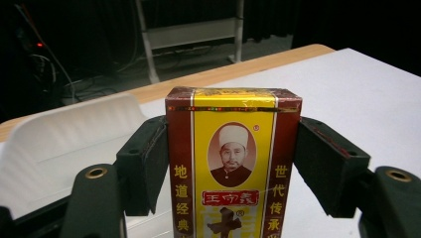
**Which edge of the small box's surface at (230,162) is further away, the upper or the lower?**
The lower edge.

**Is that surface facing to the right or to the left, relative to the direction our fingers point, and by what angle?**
To the right by 1 degree.

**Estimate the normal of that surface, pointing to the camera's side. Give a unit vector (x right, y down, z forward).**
[0.01, 0.25, -0.97]

